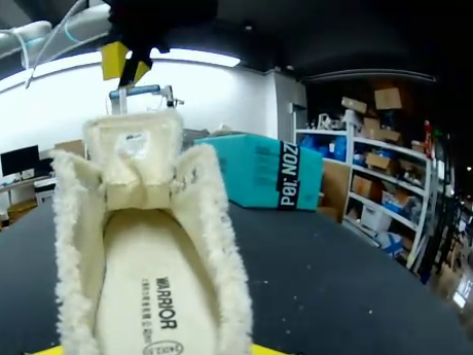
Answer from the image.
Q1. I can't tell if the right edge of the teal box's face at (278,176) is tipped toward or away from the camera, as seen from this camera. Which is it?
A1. away from the camera

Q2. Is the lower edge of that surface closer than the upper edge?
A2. no

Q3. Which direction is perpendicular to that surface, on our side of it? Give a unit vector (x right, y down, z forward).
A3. [0.46, 0.14, -0.88]

